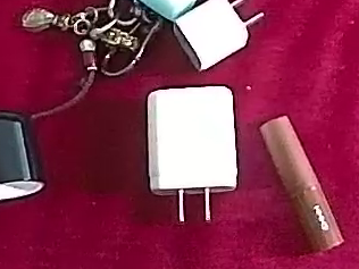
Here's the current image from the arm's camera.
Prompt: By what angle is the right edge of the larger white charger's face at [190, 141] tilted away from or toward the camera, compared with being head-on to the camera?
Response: 1 deg away from the camera

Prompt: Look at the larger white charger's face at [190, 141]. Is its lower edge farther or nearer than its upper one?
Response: nearer

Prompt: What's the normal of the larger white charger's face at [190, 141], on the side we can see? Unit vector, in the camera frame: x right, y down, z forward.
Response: x=0.01, y=-0.21, z=-0.98

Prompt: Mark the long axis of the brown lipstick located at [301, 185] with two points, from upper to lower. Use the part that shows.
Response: [271, 119] and [330, 251]

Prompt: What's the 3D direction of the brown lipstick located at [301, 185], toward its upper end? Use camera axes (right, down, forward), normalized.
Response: x=-0.37, y=-0.90, z=0.22

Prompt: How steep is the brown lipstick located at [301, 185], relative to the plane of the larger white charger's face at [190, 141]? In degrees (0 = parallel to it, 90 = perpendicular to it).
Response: 2 deg

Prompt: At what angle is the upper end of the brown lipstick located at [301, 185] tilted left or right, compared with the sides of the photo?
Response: 24 deg left

